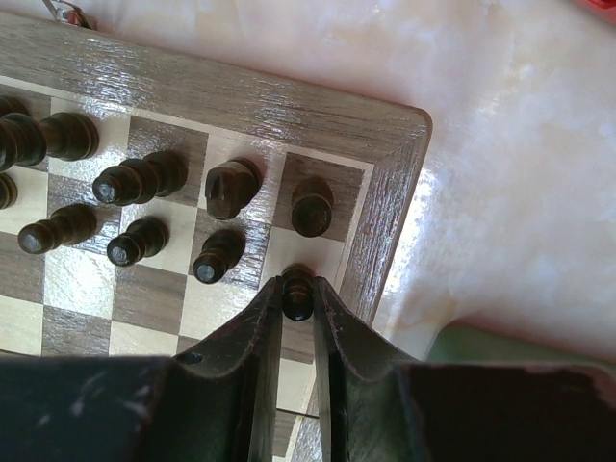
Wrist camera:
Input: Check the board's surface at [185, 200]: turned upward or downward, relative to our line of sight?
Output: down
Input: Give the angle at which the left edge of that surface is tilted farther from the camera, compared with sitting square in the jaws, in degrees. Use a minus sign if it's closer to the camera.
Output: 2
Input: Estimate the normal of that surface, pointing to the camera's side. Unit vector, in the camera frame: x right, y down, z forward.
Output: x=-0.02, y=0.27, z=-0.96
